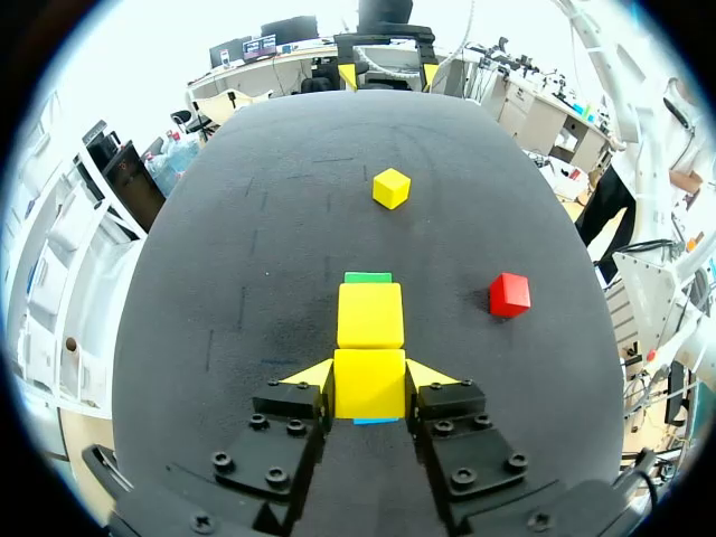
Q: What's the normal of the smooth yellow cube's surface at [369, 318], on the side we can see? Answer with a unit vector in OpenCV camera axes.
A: x=-0.05, y=-0.39, z=-0.92
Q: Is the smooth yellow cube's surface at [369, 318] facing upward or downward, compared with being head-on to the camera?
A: Up.
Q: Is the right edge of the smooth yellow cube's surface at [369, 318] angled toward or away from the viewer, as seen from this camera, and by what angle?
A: 0 degrees.
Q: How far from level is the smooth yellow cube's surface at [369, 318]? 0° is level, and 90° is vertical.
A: 7 degrees.
